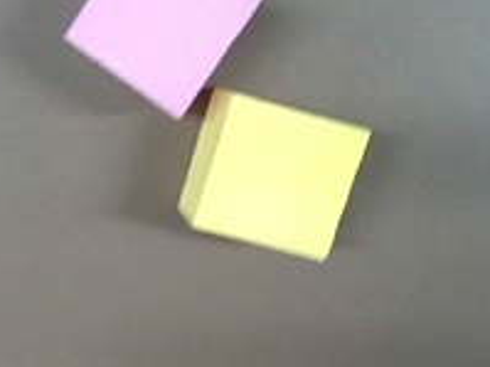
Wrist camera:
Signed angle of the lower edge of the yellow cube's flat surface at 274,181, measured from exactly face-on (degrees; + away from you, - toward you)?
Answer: 7
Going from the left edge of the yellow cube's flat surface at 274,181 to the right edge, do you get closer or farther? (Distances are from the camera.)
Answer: farther
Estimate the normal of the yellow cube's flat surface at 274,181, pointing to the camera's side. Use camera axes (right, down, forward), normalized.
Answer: x=0.16, y=0.13, z=-0.98
